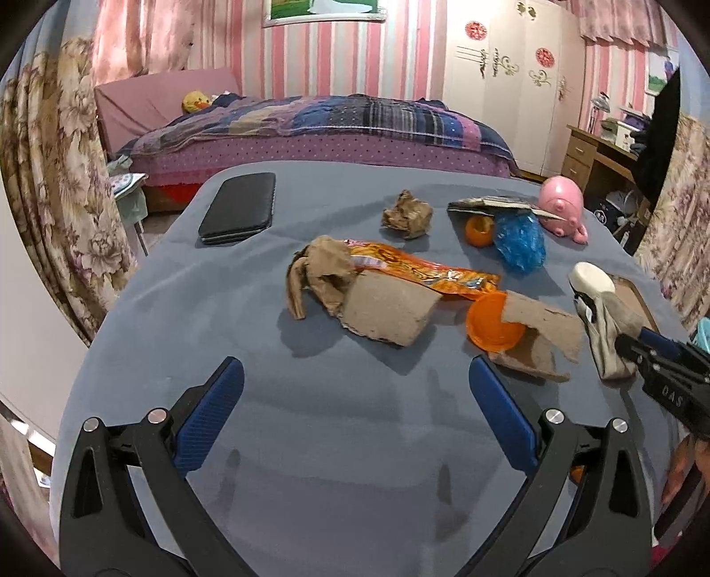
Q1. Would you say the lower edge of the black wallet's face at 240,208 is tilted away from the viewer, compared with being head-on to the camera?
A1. no

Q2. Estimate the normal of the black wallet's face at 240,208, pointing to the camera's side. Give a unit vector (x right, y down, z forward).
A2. [0.04, -0.70, -0.71]

